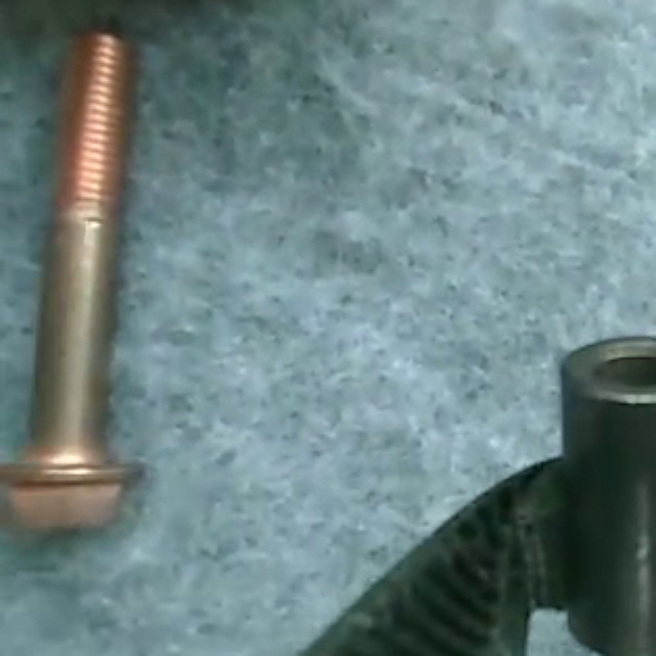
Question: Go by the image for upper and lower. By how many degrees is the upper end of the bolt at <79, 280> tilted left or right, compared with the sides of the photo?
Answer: right by 5 degrees

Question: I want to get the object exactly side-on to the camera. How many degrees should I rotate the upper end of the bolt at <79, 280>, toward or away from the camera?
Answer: turn it toward the camera by 8 degrees

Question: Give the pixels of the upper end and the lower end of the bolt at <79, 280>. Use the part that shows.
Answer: <102, 33> and <58, 529>

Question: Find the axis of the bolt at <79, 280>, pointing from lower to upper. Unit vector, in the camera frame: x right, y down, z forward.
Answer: (0.05, -0.99, 0.10)

